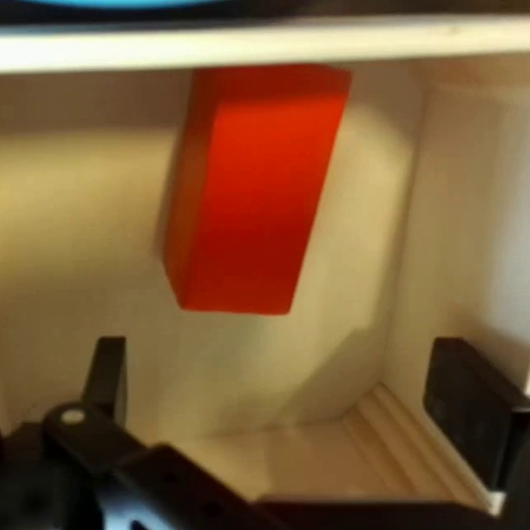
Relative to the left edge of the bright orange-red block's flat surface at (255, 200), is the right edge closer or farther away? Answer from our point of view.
farther away
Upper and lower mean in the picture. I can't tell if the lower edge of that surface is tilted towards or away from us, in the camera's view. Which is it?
away
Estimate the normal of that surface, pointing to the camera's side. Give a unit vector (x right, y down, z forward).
[0.23, 0.43, -0.87]
